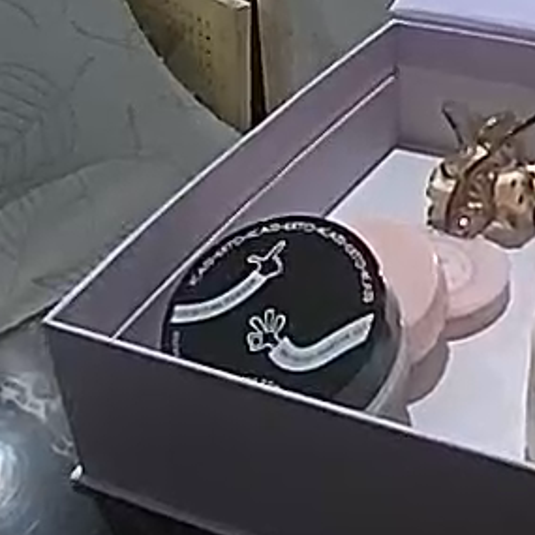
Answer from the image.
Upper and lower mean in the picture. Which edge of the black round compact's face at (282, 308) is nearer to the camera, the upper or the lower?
lower
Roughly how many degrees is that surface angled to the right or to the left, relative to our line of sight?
23 degrees left
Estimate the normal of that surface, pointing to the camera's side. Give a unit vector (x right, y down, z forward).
(-0.35, -0.51, -0.79)
